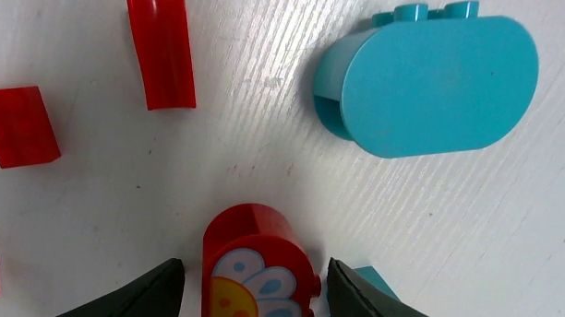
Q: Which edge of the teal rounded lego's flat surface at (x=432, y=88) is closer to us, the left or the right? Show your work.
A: Normal (right, down, forward): (0.17, 0.21, -0.96)
Result: Left
